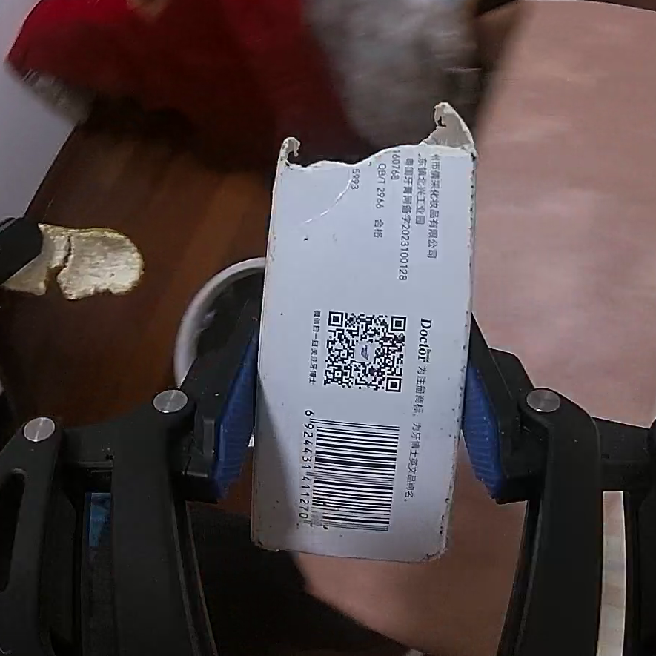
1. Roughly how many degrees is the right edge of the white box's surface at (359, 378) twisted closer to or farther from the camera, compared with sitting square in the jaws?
5 degrees closer to the camera.
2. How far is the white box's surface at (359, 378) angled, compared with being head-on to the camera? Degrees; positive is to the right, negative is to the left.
-5
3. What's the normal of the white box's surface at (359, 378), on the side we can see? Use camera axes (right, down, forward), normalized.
x=-0.15, y=0.02, z=-0.99
